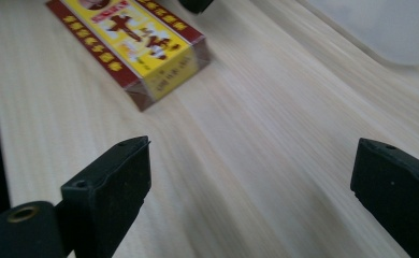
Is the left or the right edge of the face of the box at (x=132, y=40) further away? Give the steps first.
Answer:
Normal (right, down, forward): [-0.15, -0.46, -0.87]
Result: the left edge
